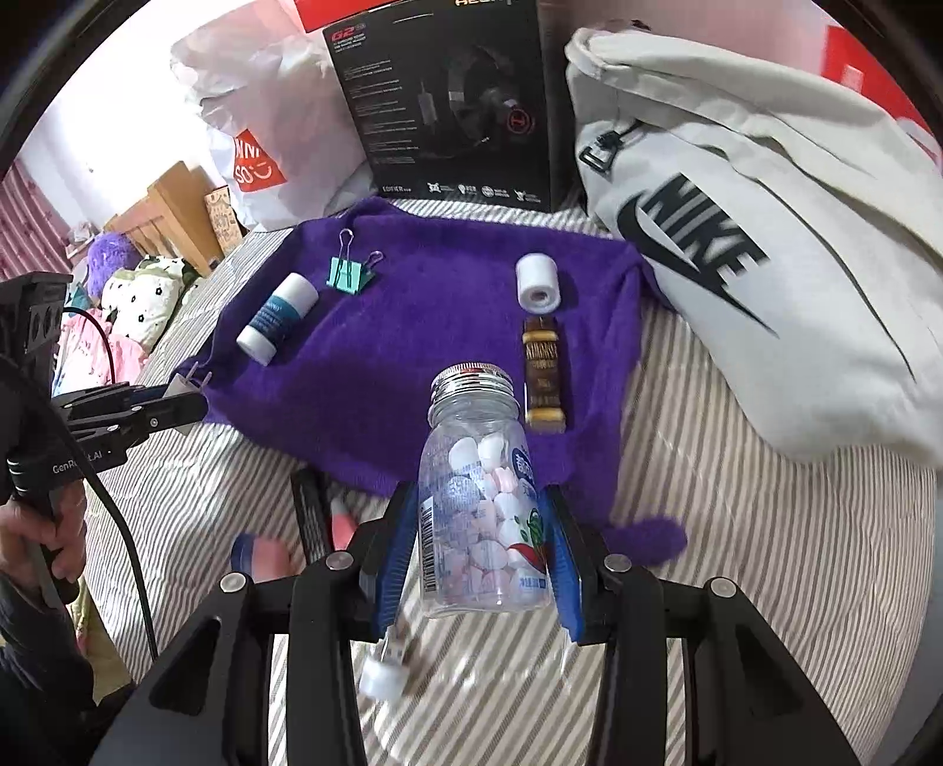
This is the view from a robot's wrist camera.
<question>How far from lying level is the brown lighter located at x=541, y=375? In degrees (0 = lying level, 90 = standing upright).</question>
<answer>1 degree</answer>
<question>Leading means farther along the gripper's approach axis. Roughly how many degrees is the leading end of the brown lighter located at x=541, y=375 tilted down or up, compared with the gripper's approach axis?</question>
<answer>up by 47 degrees</answer>
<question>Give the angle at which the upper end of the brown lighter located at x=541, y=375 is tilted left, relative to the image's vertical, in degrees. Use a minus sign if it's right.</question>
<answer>4</answer>
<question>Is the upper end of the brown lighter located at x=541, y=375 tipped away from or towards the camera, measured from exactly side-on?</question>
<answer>away from the camera</answer>
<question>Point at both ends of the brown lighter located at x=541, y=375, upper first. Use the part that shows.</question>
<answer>x=537, y=316 and x=545, y=434</answer>
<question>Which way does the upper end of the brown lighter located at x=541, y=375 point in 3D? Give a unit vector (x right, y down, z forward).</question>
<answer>[0.04, -0.86, 0.51]</answer>
